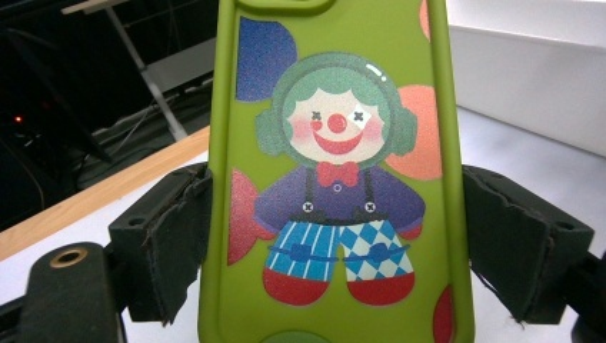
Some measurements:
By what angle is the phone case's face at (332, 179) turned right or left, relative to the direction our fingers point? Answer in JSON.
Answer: {"direction": "none", "degrees": 0}
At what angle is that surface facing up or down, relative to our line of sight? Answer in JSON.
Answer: {"direction": "up", "degrees": 9}
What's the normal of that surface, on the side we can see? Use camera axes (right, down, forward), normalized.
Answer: x=0.00, y=-0.19, z=-0.98
